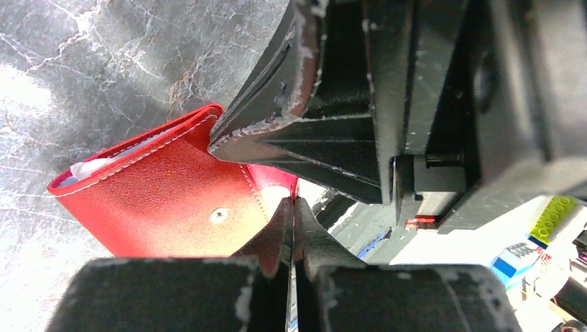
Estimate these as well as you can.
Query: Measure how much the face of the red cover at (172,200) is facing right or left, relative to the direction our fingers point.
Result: 33 degrees right
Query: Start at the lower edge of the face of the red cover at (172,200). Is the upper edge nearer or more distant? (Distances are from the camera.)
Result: nearer
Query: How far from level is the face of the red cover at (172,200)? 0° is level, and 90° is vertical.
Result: 4 degrees
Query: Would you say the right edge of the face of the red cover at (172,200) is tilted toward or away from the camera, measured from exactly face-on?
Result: away from the camera
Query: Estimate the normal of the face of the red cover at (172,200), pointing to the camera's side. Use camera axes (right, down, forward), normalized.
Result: [0.51, 0.40, -0.76]
